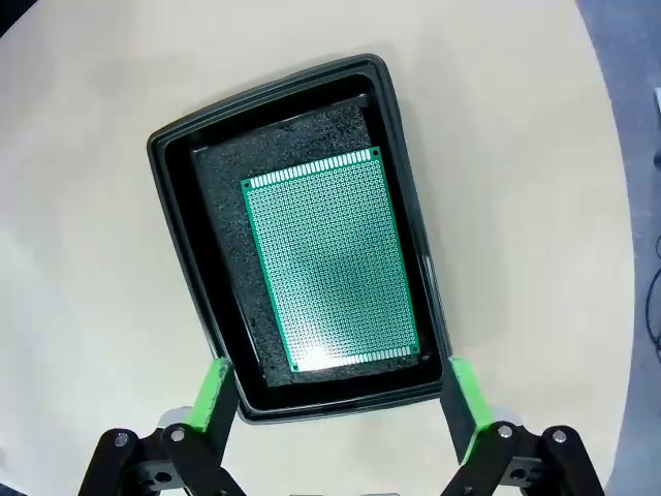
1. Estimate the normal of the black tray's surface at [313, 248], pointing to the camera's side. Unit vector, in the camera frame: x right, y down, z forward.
x=-0.17, y=0.20, z=-0.96
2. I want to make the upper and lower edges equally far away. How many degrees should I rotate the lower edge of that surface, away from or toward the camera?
Turn it 12° toward the camera.
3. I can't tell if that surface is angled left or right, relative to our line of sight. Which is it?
Left.
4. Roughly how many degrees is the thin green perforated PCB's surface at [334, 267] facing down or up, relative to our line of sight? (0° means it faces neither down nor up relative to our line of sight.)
15° down.
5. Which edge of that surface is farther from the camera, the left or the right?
Left.
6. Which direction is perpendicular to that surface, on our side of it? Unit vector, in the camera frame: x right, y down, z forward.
x=-0.16, y=0.20, z=-0.97
